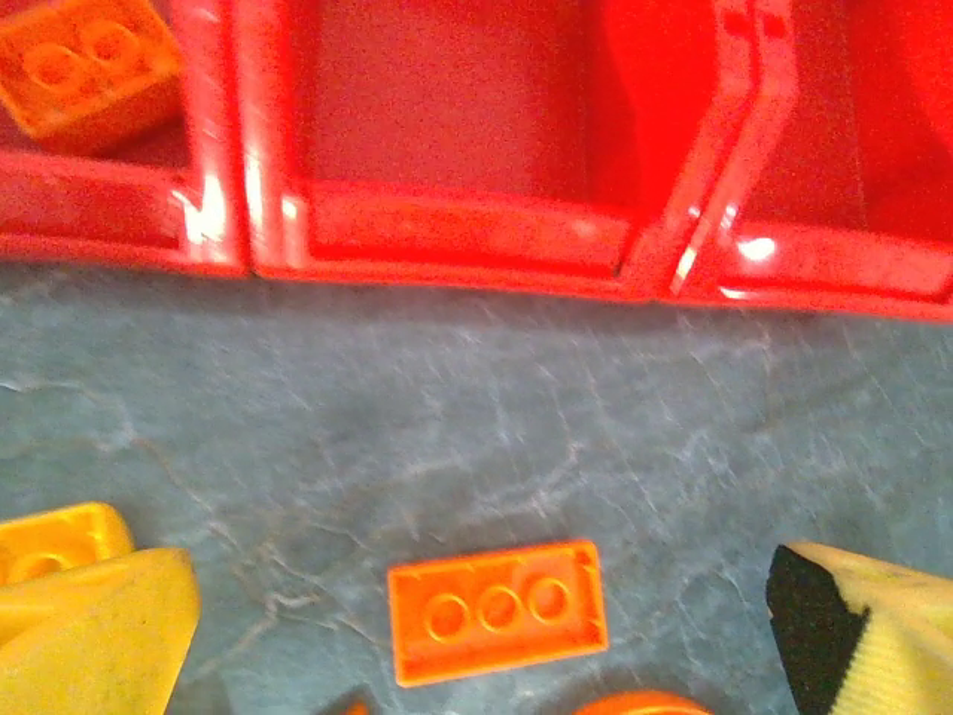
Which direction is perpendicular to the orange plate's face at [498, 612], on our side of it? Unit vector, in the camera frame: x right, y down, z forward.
(0.24, -0.14, -0.96)
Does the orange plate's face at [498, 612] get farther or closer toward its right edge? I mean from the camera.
farther
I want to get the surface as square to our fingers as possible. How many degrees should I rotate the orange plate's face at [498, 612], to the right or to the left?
turn it 17 deg left
